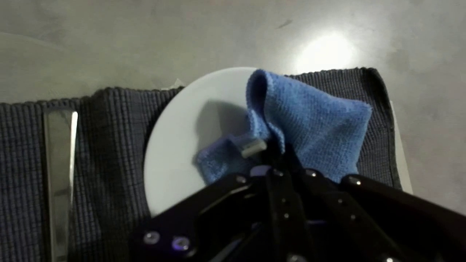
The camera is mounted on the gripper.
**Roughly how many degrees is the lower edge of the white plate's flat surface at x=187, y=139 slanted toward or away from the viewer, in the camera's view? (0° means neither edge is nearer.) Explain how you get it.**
Normal (right, down, forward): [0.39, -0.06, -0.92]
Result: 2° toward the viewer

